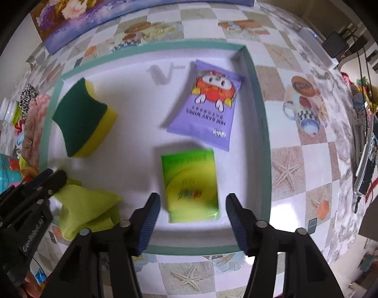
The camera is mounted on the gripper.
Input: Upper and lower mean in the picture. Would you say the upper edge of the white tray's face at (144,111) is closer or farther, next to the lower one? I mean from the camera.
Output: farther
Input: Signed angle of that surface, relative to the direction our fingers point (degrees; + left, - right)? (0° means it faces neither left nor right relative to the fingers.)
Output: 2
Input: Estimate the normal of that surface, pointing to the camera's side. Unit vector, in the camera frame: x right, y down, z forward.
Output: (-0.04, -0.15, -0.99)
